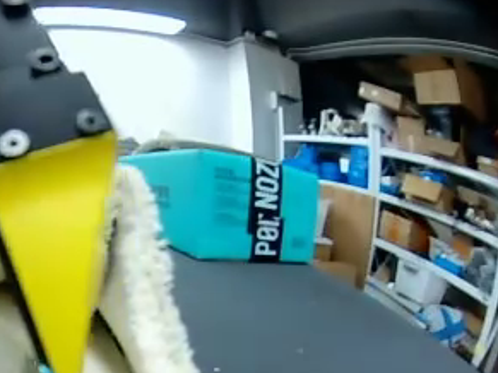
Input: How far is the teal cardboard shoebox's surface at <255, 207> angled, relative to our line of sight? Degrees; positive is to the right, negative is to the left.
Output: 39
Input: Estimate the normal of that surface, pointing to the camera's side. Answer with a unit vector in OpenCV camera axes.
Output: (0.61, 0.06, -0.79)
